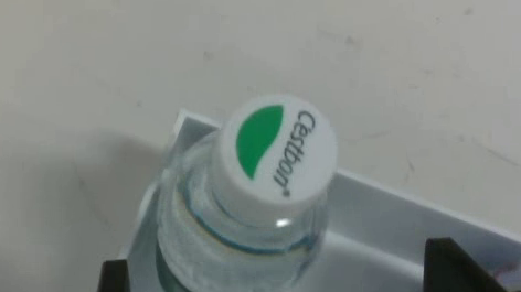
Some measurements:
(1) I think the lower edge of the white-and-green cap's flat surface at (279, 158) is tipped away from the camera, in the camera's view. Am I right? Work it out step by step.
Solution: Normal (right, down, forward): [0.20, -0.34, -0.92]
Result: No
